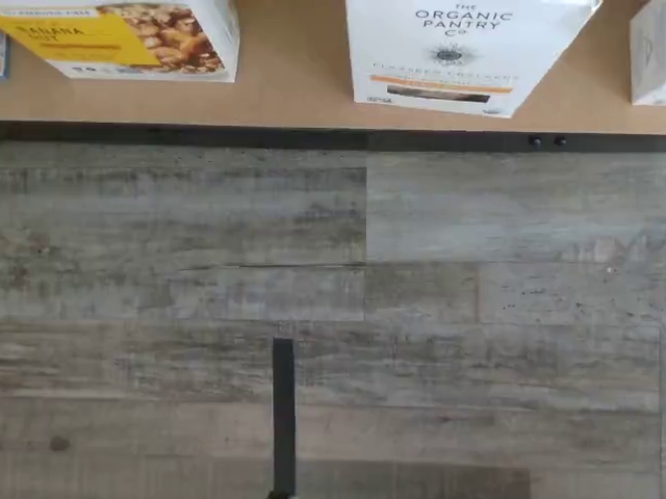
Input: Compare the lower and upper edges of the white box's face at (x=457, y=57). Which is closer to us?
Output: The upper edge.
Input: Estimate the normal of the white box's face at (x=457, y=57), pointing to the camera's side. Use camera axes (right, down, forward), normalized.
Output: x=-0.10, y=0.99, z=-0.07
